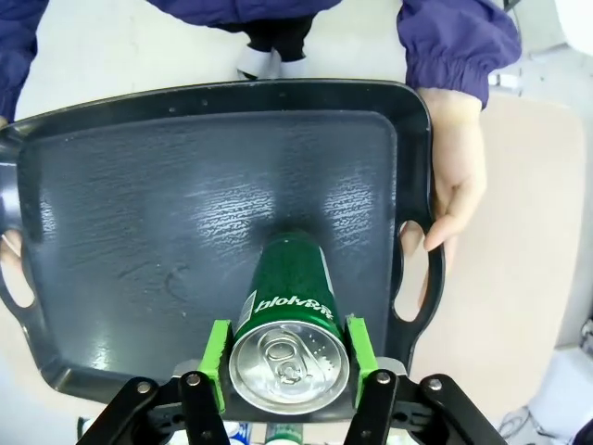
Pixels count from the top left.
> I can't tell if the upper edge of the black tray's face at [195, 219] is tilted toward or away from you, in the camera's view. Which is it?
toward me
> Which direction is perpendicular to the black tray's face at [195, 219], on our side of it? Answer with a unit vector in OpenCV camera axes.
[0.00, 0.19, -0.98]
